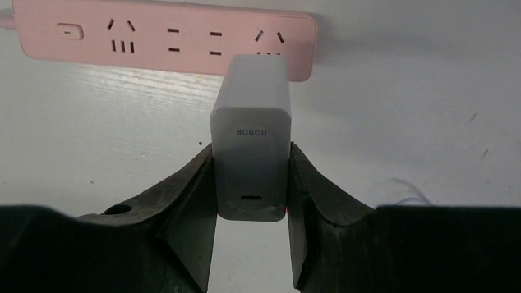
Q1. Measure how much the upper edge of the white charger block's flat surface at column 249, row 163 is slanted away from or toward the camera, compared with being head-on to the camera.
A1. toward by 31 degrees

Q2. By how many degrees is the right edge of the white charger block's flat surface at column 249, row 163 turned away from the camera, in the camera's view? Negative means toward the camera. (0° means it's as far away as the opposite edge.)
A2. -5

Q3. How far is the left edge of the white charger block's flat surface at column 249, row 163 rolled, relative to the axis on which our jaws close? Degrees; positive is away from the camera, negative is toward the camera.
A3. 1

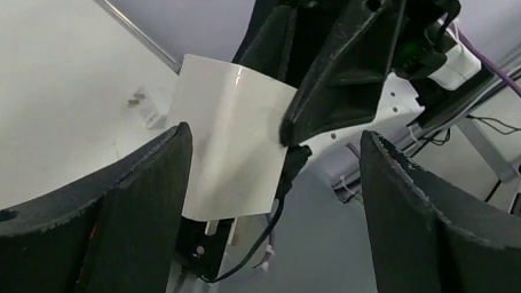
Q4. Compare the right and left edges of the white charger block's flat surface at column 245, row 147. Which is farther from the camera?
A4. right

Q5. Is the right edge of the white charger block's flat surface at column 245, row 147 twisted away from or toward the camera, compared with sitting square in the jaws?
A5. away

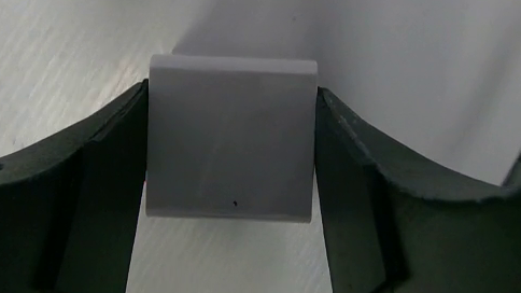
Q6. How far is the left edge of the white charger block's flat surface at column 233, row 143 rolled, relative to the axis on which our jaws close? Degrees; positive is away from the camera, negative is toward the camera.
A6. -2

